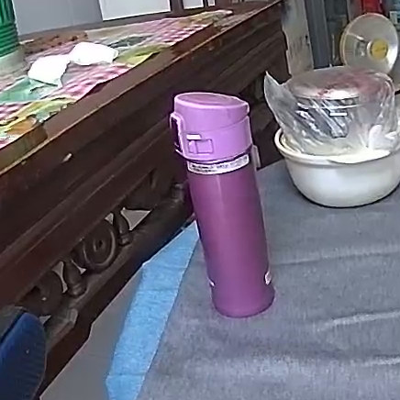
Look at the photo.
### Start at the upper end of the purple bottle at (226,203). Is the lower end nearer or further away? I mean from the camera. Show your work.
Ends: lower (246,317); upper (207,88)
Axis, upper to lower (right, down, forward): (0.17, 0.87, 0.46)
Result: Further away.

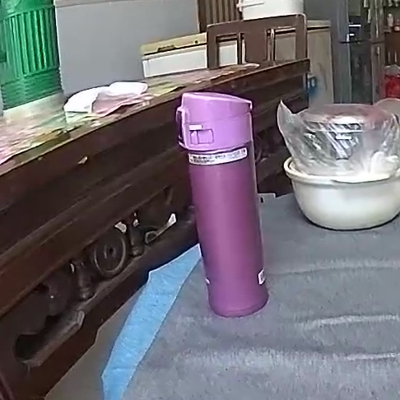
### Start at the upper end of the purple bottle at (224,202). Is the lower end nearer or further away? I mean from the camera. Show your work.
Ends: lower (241,316); upper (212,87)
Axis, upper to lower (right, down, forward): (0.15, 0.93, 0.32)
Result: Further away.

